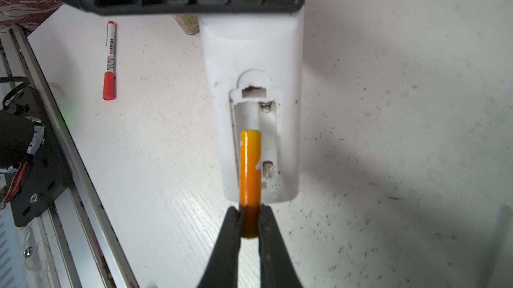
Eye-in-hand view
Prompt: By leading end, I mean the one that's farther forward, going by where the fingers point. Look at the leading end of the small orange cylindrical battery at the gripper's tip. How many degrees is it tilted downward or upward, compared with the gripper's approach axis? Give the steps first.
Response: Ends: upper x=250, y=130; lower x=250, y=238
Axis, lower to upper (right, down, forward): x=-0.01, y=-1.00, z=0.01
Fingers: x=-0.04, y=-0.63, z=0.78
Result: upward by 51 degrees

